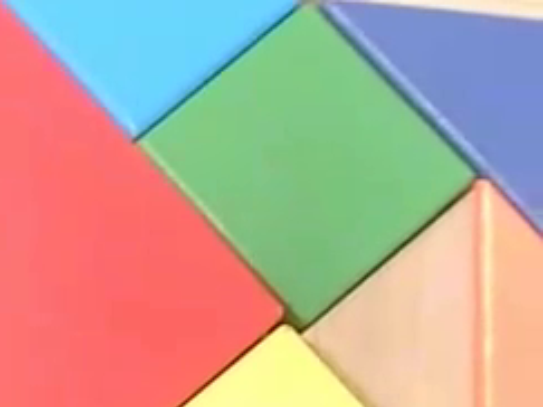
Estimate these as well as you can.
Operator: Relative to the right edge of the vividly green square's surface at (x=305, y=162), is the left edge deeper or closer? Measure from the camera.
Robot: closer
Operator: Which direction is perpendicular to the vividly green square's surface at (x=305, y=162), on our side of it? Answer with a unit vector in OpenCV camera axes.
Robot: x=0.36, y=-0.38, z=-0.85
